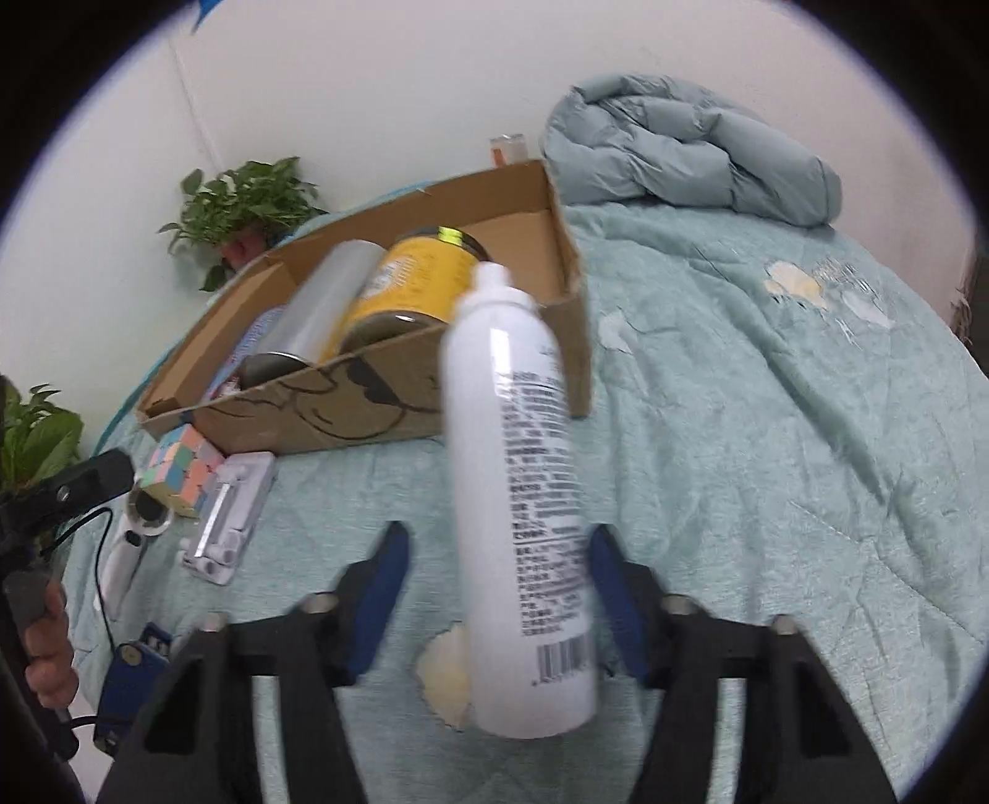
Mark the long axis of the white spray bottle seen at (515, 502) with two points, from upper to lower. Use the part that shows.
(488, 262) and (539, 738)
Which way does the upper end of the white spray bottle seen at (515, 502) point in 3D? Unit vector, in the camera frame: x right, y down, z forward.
[-0.09, -0.92, 0.37]
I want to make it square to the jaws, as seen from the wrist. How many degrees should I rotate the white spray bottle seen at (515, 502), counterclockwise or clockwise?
Turn it clockwise by 7°
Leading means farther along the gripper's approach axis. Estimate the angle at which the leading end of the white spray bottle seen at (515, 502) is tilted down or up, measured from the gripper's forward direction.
Up by 57°
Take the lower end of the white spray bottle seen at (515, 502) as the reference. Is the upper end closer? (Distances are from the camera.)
No
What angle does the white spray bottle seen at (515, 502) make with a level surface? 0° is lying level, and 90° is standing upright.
24°
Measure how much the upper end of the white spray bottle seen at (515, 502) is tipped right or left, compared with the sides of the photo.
Left by 6°
